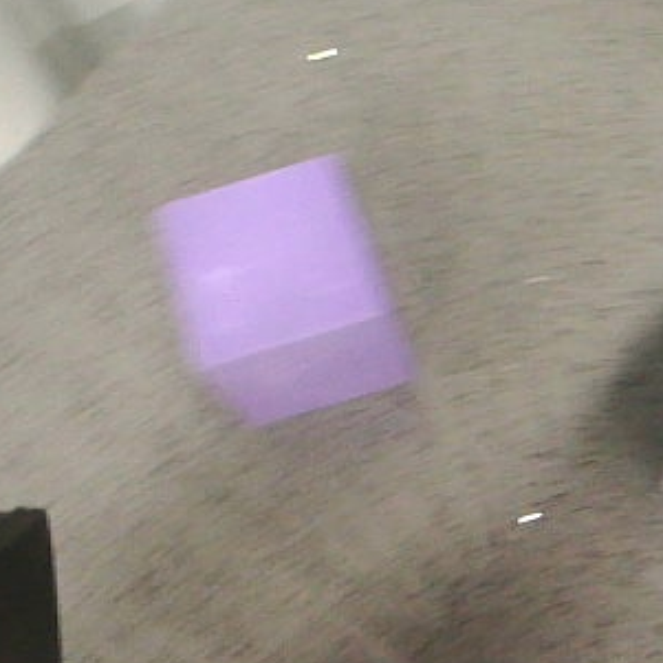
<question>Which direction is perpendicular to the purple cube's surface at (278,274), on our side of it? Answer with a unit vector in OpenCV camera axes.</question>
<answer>[-0.19, -0.38, -0.91]</answer>
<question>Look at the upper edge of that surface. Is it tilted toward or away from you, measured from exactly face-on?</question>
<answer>Away from me.</answer>
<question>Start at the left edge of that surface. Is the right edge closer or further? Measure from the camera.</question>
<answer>Closer.</answer>
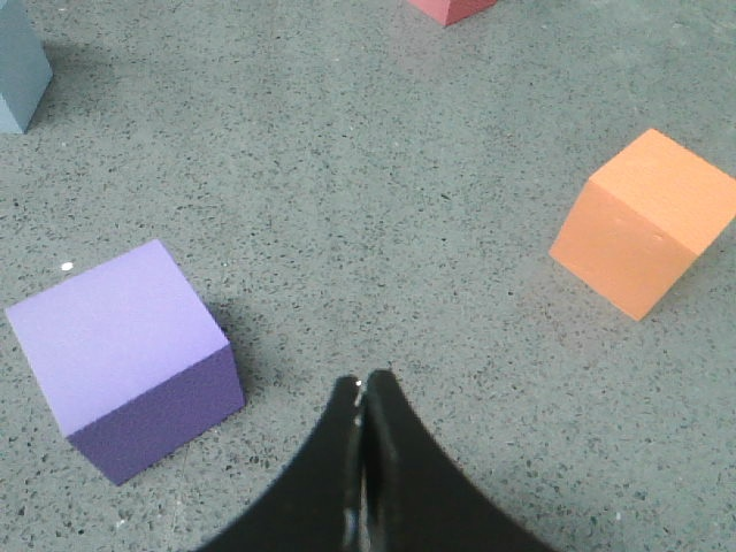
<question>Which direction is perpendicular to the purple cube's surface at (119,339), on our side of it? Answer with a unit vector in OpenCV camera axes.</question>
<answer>[0.10, -0.56, -0.83]</answer>
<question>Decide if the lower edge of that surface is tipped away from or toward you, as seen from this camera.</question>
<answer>Toward me.</answer>
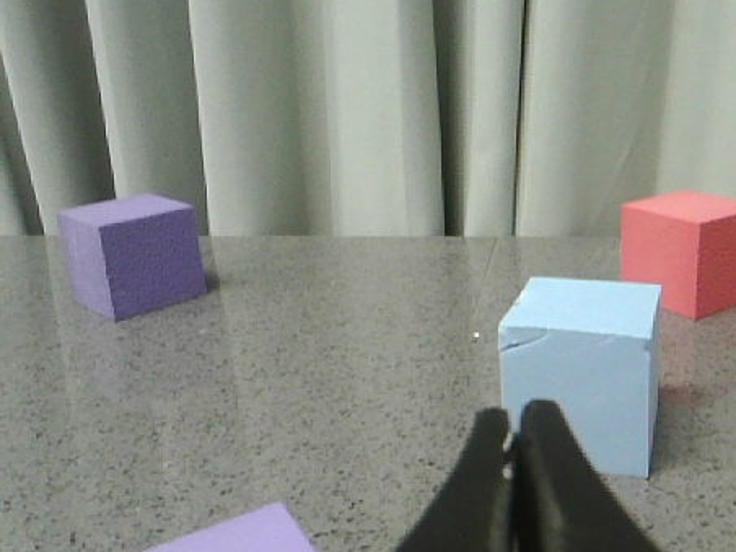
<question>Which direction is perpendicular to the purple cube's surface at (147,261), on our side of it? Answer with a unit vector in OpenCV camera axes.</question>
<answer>[0.65, 0.17, -0.74]</answer>
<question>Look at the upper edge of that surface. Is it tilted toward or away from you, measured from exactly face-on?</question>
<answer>Toward me.</answer>
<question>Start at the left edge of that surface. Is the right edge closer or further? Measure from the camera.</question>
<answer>Further.</answer>
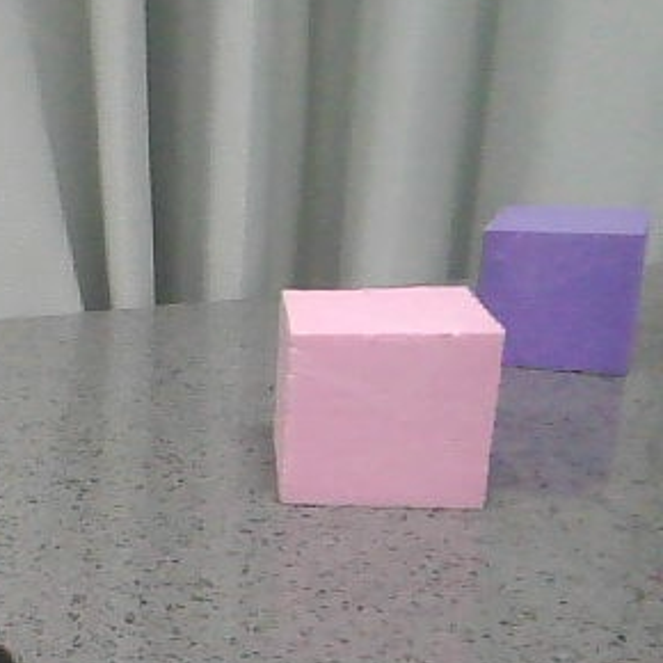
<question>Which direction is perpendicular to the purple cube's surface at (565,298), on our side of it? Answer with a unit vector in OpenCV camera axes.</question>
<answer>[-0.25, 0.26, -0.93]</answer>
